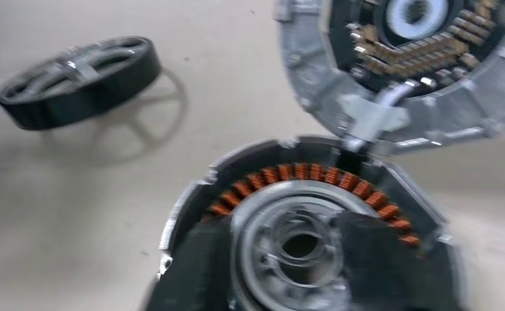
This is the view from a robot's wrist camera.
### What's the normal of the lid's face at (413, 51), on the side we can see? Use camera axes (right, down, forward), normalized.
[-0.48, 0.06, -0.88]

